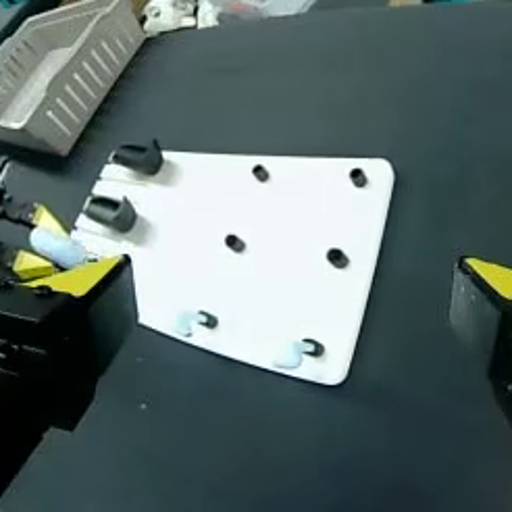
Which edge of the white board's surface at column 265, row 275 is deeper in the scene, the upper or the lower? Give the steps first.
Normal (right, down, forward): [-0.46, -0.36, -0.81]
Result: Upper
